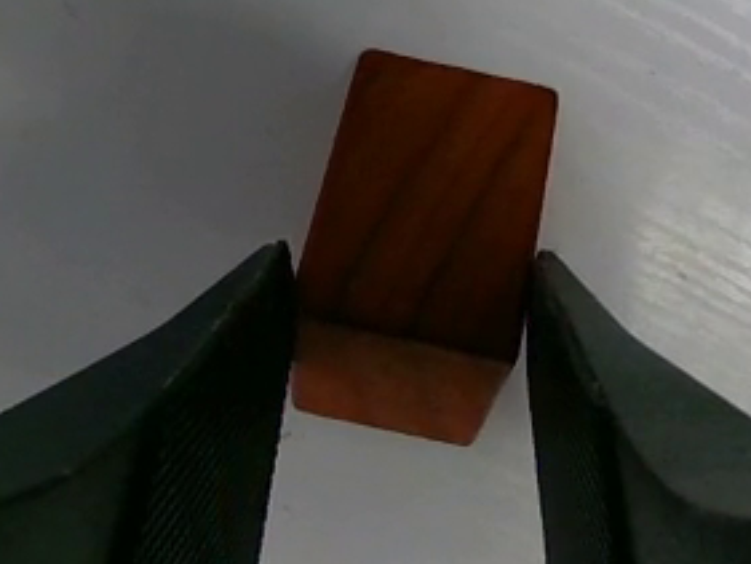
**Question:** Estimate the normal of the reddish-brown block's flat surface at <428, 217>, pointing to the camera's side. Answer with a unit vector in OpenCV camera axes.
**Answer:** (-0.11, -0.09, -0.99)

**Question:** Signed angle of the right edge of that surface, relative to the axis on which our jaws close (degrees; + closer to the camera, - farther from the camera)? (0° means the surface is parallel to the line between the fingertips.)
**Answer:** 2

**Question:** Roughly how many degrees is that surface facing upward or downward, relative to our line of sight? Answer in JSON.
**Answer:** {"direction": "up", "degrees": 9}

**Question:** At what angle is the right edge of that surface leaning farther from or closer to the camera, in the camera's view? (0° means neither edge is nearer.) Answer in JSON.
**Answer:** {"direction": "closer", "degrees": 3}

